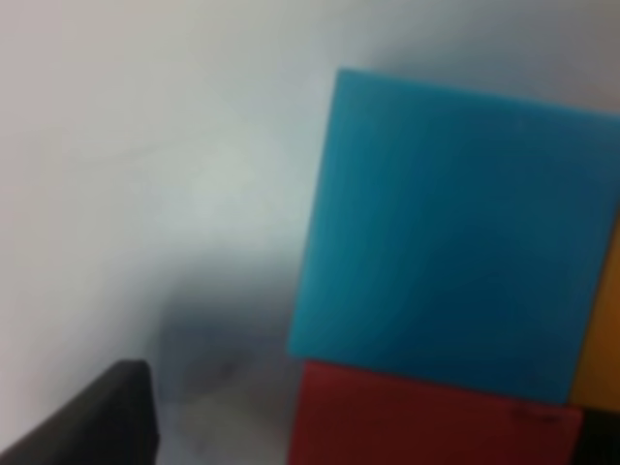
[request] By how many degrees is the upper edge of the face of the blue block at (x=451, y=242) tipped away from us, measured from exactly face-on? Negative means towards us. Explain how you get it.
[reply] Normal (right, down, forward): x=-0.09, y=0.12, z=-0.99
Result: -8
